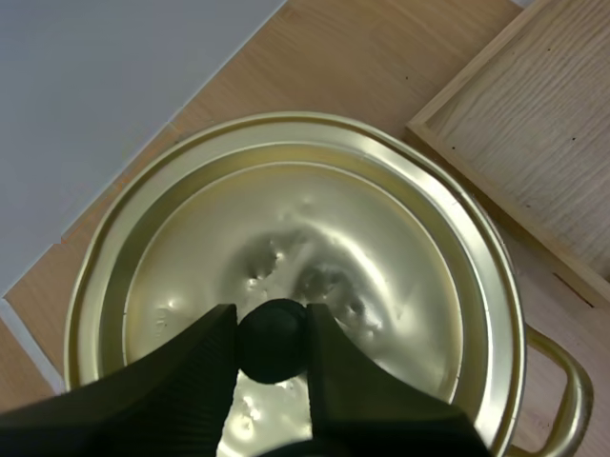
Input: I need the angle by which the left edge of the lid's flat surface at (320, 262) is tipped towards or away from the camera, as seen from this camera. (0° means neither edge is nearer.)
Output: 6° away from the camera
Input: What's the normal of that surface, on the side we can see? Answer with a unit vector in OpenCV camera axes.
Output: [-0.14, -0.04, -0.99]
